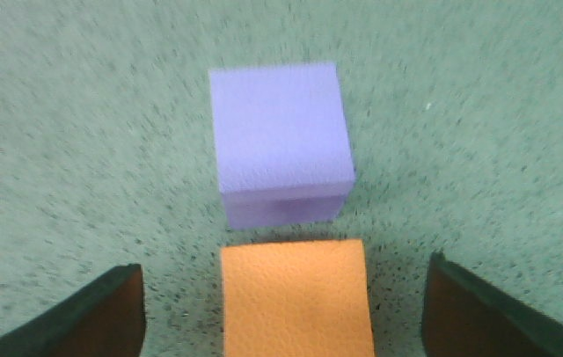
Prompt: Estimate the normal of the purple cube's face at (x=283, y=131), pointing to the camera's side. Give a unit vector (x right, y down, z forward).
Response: (0.04, -0.35, -0.94)

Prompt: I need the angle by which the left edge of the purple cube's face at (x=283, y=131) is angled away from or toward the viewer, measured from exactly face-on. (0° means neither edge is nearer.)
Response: Toward by 3°

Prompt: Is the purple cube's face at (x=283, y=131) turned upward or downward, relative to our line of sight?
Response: Up

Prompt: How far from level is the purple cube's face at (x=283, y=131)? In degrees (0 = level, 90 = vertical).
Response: 1°

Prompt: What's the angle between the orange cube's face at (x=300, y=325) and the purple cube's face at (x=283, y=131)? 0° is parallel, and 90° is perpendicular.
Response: 1°

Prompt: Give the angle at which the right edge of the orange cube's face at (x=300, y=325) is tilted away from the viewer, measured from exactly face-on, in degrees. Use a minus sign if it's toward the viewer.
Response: 4

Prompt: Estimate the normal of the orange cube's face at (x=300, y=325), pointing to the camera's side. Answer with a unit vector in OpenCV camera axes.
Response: (0.03, -0.36, -0.93)

